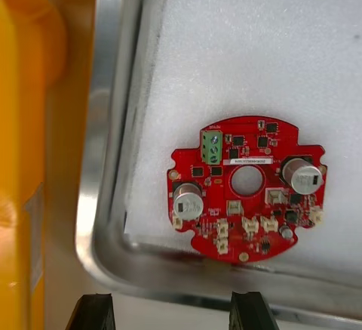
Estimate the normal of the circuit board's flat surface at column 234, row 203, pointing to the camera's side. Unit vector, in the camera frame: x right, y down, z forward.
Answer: x=0.02, y=0.27, z=-0.96
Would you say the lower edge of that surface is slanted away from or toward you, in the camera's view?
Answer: away from me
